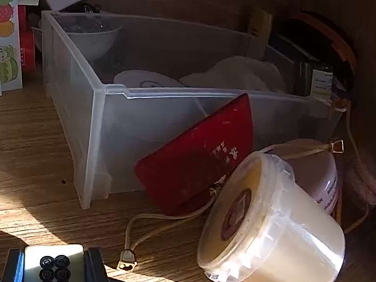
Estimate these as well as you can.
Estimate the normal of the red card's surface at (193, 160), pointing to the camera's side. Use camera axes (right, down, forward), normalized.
[0.46, 0.36, -0.81]
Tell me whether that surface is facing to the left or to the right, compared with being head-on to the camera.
right
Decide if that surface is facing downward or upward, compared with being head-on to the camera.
down
